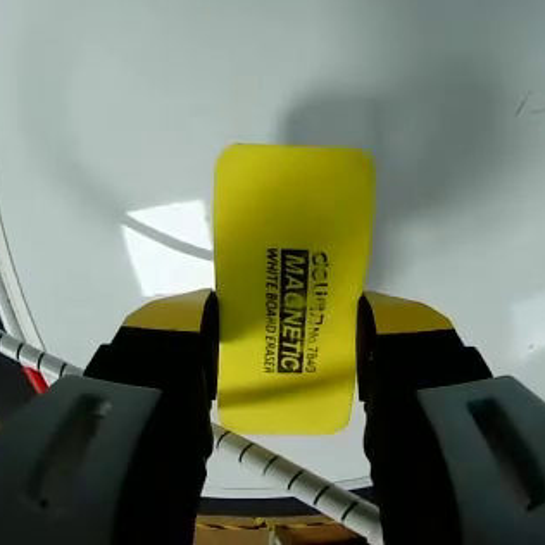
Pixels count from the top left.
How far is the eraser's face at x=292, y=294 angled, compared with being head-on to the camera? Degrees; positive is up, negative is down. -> -20
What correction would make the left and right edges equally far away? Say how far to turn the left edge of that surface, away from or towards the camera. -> turn it towards the camera by 1°
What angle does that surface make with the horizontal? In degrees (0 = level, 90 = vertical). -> 6°
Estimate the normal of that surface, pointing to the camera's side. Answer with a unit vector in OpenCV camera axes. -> [-0.07, 0.28, -0.96]
